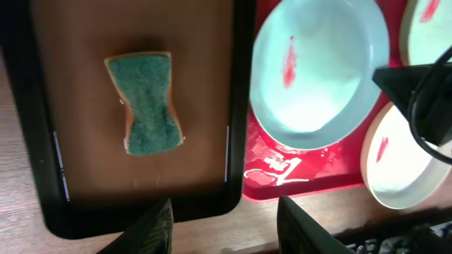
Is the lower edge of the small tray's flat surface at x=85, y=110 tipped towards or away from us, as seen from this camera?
away
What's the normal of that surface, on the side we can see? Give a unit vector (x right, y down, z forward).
x=0.29, y=0.31, z=-0.90
